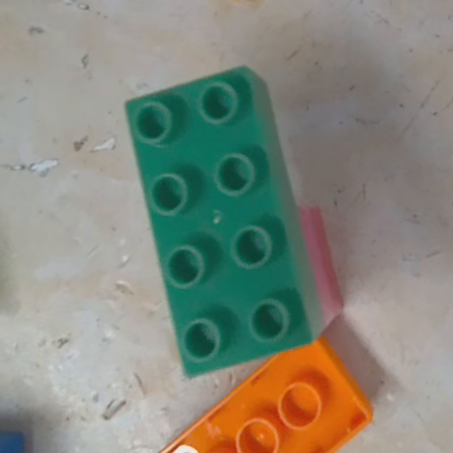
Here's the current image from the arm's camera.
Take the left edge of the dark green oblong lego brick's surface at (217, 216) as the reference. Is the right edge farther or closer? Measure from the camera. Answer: closer
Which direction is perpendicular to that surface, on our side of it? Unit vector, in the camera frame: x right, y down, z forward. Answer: x=-0.29, y=0.04, z=-0.96
